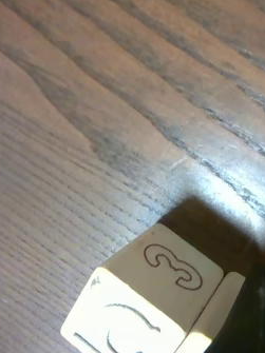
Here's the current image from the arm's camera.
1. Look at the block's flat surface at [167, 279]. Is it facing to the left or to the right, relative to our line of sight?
Right.
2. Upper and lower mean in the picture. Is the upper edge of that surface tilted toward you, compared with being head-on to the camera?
No.
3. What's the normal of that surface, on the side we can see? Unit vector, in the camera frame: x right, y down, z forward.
[0.36, -0.75, -0.55]
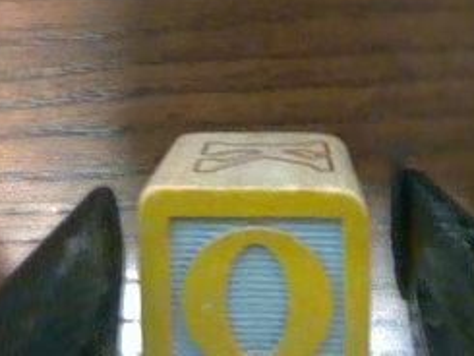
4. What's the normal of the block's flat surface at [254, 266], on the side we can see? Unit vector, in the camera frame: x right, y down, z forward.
[-0.05, 0.24, -0.97]
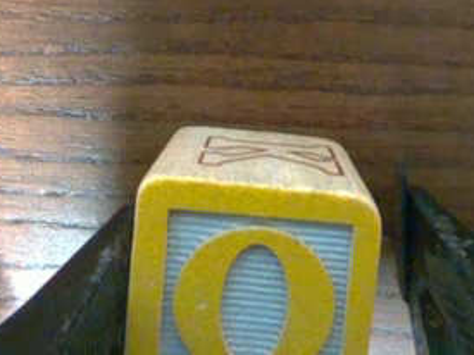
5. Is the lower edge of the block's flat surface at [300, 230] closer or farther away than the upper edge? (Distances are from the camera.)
Farther away.
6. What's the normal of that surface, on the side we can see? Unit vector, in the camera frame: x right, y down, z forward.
[-0.03, 0.31, -0.95]
